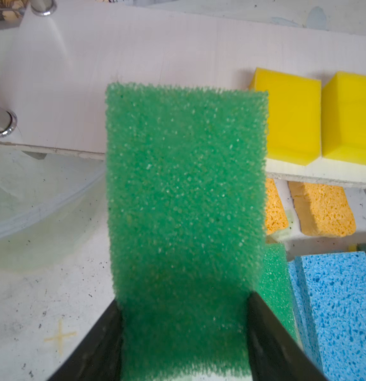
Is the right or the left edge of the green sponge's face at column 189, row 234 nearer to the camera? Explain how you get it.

Normal (right, down, forward): (0.12, 0.00, -0.99)
Result: left

